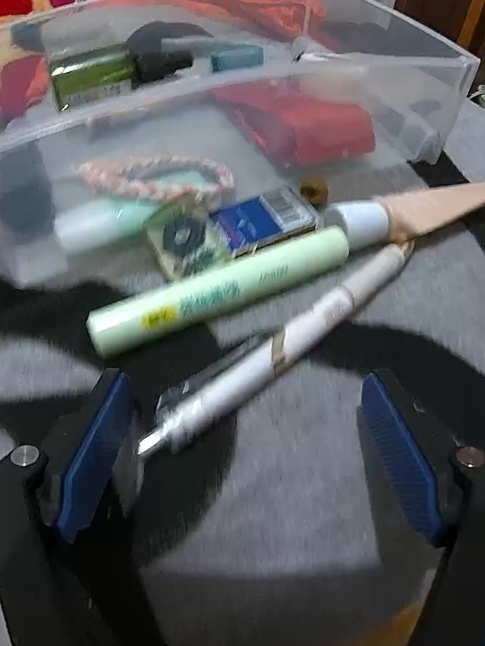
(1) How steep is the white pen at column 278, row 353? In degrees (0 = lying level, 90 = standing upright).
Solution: 1 degree.
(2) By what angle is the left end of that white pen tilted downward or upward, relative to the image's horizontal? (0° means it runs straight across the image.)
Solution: 38 degrees down.
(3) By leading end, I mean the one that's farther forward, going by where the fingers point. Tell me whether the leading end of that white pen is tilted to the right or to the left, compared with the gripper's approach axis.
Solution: Right.
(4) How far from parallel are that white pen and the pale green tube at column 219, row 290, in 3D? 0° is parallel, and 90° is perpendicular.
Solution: 12 degrees.
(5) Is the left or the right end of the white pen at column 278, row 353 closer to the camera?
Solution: Left.
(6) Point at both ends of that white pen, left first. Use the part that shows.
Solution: column 138, row 455 and column 412, row 241
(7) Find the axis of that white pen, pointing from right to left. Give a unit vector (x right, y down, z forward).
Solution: [-0.76, 0.53, -0.38]
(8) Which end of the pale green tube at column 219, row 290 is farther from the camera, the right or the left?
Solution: Right.
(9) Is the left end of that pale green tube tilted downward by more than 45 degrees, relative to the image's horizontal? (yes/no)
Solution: No.
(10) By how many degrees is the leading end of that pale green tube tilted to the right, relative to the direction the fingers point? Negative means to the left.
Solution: 65
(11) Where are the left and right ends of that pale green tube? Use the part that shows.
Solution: column 91, row 340 and column 347, row 239
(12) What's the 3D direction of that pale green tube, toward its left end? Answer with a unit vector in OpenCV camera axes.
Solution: [-0.88, 0.38, -0.28]
